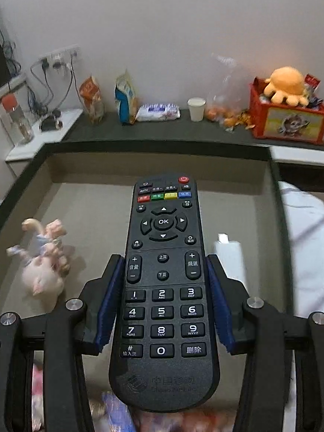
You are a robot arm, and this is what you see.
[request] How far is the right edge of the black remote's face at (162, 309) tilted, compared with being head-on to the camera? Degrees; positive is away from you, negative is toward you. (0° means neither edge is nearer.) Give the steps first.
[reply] Normal (right, down, forward): x=-0.10, y=-0.69, z=-0.72
Result: -6
